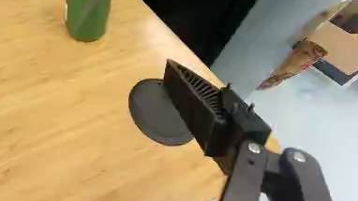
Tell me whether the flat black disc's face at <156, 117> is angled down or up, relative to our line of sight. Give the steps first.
Normal (right, down, forward): [0.37, -0.47, -0.80]
Result: up
